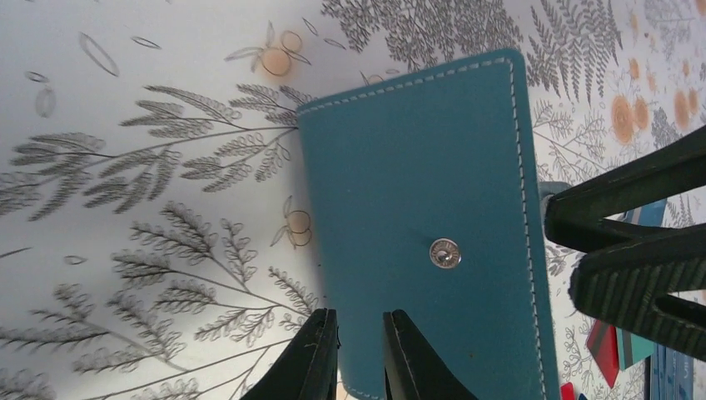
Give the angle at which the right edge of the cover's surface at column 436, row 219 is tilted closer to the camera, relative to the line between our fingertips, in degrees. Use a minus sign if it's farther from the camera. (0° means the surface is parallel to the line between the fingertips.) 34
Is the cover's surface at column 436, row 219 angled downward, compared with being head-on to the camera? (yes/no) Yes.
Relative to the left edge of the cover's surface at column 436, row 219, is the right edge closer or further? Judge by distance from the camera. Closer.
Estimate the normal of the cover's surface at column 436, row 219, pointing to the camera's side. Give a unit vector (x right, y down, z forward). (-0.58, 0.13, -0.80)
